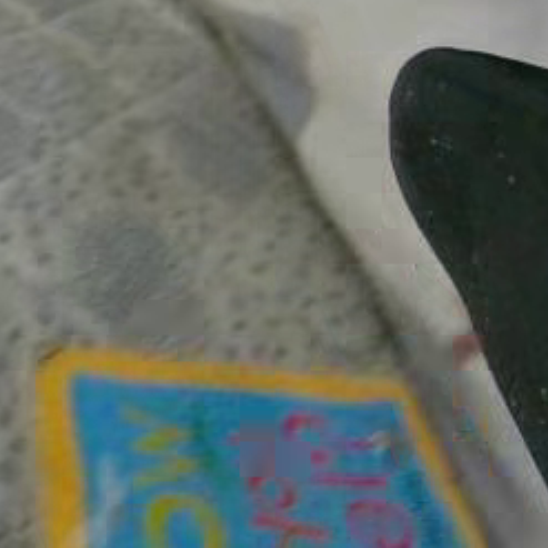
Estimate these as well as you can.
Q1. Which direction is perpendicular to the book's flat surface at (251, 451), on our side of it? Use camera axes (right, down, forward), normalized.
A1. (0.37, -0.69, -0.62)

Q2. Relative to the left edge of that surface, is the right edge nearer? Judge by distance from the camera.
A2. no

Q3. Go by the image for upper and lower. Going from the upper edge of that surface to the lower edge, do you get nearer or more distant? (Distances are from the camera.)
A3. nearer

